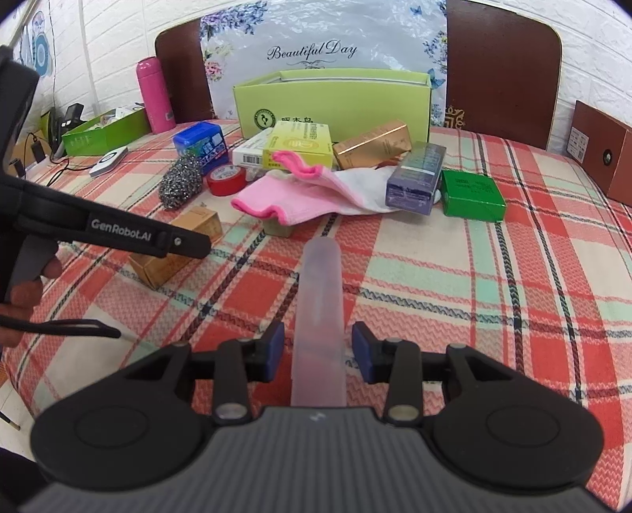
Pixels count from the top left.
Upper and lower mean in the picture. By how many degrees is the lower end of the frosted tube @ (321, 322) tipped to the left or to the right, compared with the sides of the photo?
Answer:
2° to the left.
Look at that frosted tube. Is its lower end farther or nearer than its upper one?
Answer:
Nearer.
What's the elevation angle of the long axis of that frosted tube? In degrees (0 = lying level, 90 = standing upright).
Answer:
4°.
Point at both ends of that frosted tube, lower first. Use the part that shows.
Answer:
(317, 407) and (324, 236)
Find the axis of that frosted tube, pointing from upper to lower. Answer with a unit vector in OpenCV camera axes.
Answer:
[-0.04, 0.63, -0.77]
